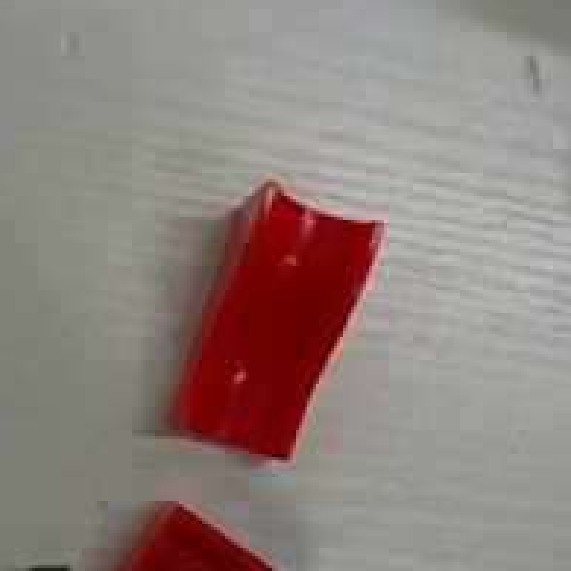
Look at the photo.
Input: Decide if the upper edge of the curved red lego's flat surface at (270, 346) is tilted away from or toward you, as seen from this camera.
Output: Toward me
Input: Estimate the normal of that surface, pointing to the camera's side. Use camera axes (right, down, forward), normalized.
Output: x=0.14, y=0.25, z=-0.96
